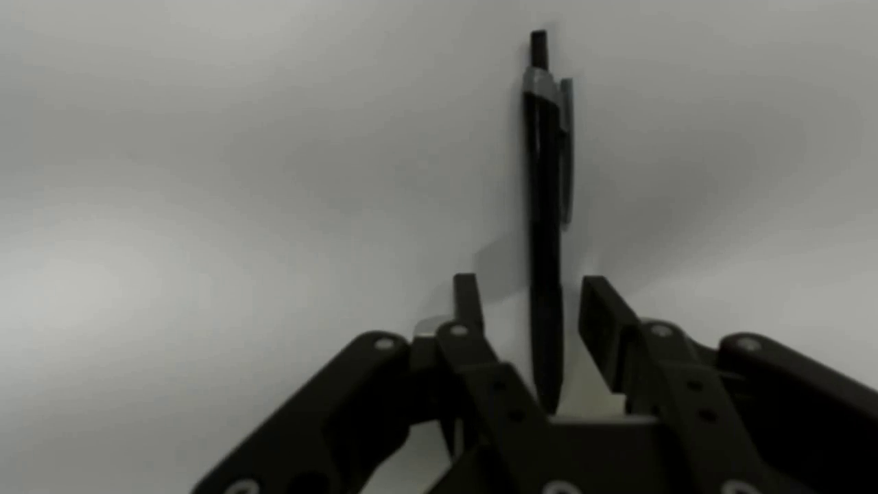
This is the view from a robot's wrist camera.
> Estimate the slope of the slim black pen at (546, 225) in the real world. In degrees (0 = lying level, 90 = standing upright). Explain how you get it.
Ends: lower (545, 413); upper (548, 29)
Axis, upper to lower (right, down, forward): [0.07, 0.93, 0.36]
Up: [0.02, 0.38, -0.93]
Result: 1 deg.
